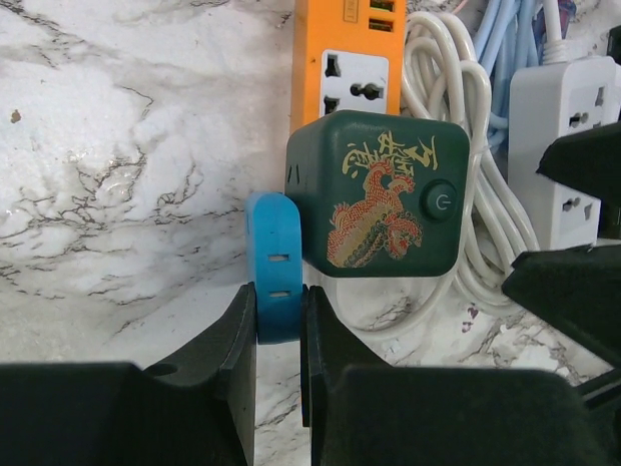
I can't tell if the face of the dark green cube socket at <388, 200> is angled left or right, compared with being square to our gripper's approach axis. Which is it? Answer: right
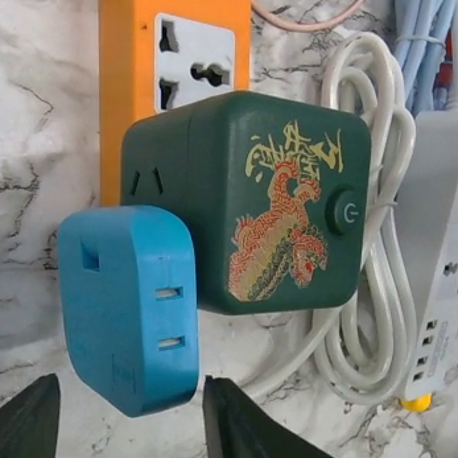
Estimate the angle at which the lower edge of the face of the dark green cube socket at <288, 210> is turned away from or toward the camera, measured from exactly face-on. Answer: 0 deg
